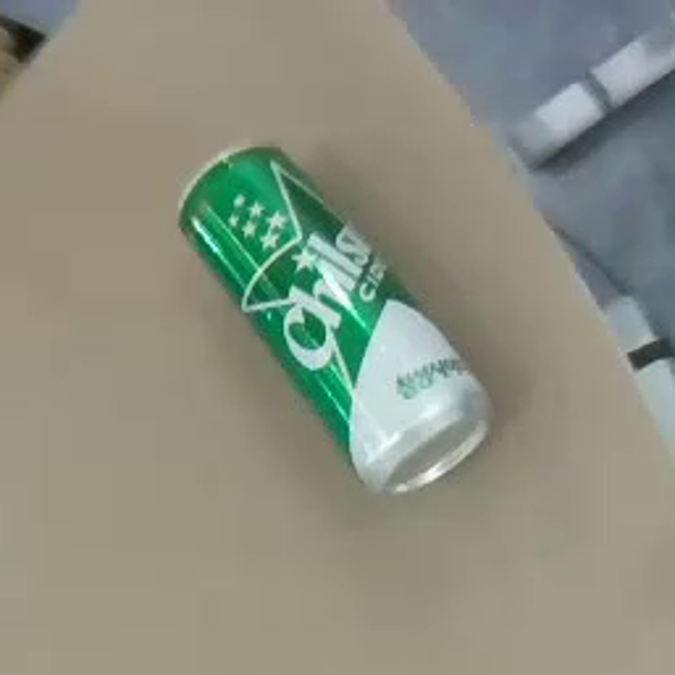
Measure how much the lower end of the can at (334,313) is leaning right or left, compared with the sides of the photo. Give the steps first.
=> Ends: lower (446,472); upper (213,161)
Result: right by 37°
